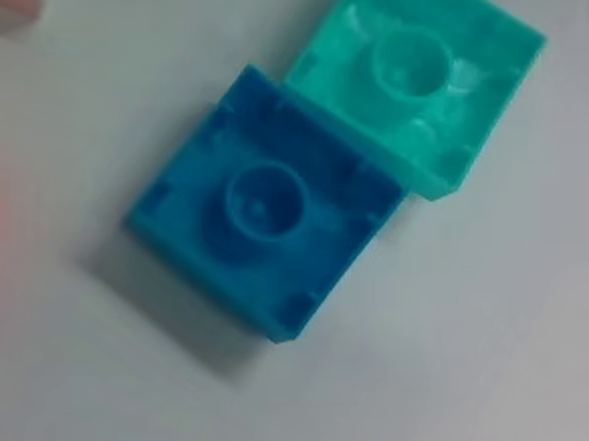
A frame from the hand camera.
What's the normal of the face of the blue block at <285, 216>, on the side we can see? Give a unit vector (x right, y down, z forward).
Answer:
x=0.24, y=-0.23, z=-0.94
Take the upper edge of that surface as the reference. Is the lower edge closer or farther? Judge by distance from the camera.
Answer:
closer
